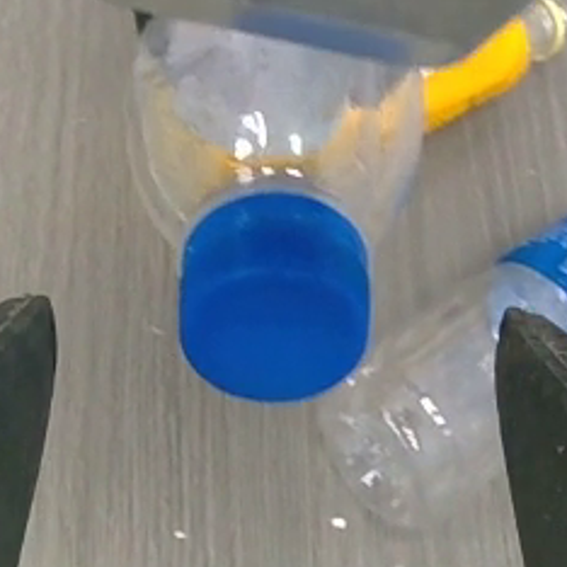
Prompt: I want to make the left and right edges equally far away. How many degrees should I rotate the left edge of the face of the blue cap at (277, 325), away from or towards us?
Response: turn it away from us by 5 deg

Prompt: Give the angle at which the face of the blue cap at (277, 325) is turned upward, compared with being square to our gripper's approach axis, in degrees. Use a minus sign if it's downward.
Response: 21

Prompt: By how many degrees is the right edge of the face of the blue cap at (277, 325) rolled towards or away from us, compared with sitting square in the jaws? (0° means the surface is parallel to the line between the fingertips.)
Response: away from us by 4 deg

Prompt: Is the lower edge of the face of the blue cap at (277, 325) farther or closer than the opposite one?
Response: farther

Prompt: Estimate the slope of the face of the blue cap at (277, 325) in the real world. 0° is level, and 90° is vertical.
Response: 54 deg

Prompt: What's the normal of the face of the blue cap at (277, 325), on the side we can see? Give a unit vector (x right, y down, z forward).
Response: [0.07, 0.55, -0.83]

